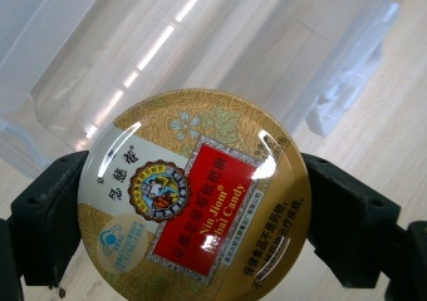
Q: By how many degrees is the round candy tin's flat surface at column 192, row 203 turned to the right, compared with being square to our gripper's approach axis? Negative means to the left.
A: -2
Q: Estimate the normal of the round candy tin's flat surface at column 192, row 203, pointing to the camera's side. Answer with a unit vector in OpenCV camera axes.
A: x=0.15, y=0.05, z=-0.99
